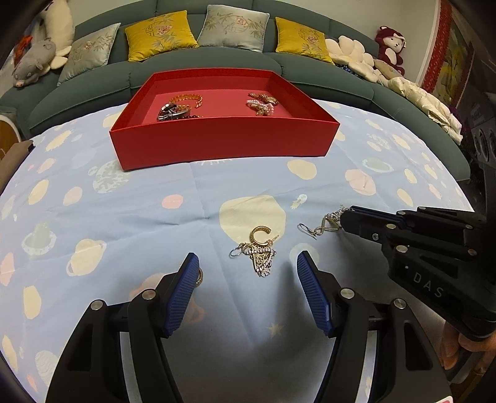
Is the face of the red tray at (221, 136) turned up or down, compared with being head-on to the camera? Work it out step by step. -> Normal (right, down, forward): x=0.23, y=0.79, z=-0.57
Result: Down.
